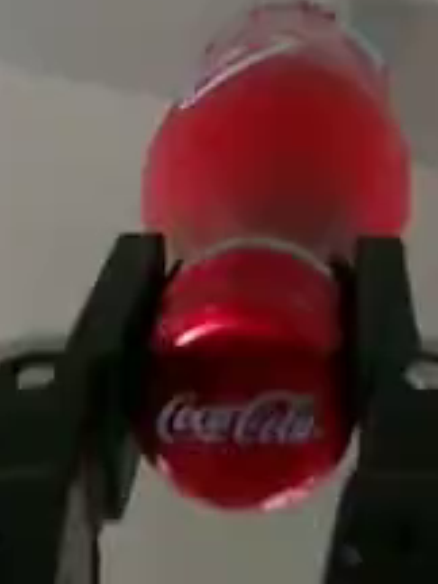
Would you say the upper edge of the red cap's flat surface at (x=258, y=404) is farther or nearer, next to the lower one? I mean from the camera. nearer
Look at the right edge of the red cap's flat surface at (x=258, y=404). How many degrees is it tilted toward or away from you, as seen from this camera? 4 degrees toward me
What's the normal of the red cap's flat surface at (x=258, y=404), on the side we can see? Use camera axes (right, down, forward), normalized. (-0.10, 0.41, -0.90)
